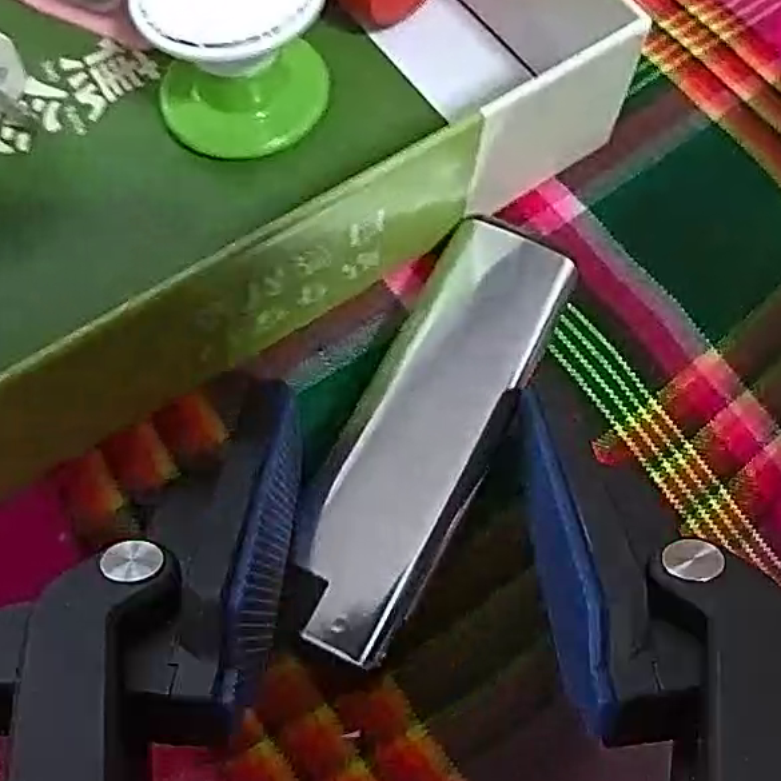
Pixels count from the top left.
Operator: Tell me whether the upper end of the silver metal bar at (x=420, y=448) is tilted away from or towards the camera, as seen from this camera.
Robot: Away from the camera.
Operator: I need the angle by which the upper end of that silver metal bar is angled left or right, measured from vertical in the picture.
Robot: Right by 26 degrees.
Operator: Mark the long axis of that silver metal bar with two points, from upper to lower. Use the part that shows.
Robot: (x=520, y=233) and (x=314, y=658)
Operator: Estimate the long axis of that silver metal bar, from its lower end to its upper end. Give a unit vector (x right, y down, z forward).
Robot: [0.43, -0.86, 0.26]
